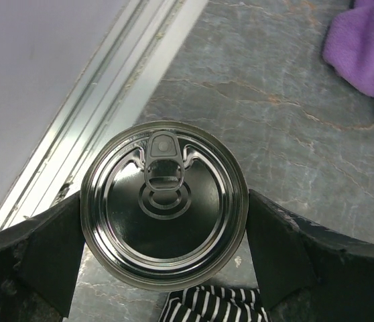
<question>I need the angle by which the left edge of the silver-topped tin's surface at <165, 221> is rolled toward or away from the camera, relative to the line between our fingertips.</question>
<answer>3° toward</answer>
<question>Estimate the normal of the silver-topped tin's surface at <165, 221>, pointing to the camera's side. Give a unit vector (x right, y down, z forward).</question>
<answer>(0.11, -0.10, -0.99)</answer>
